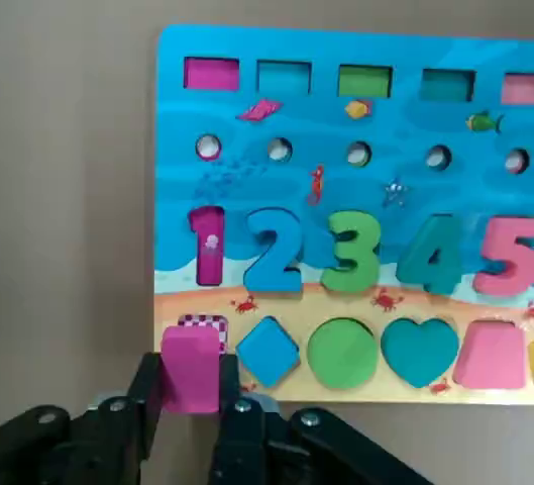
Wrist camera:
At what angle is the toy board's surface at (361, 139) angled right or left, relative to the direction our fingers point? 2° right
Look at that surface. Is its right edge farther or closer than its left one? farther
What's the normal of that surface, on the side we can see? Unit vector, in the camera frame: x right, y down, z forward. [0.16, 0.09, -0.98]
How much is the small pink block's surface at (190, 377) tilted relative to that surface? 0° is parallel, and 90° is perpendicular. 1°
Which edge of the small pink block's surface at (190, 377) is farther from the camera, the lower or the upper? lower
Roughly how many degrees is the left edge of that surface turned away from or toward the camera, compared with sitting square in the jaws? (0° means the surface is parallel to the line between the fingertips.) 4° toward
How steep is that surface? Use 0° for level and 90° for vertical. 2°
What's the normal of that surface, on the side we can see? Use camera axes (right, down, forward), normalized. [0.18, 0.09, -0.98]
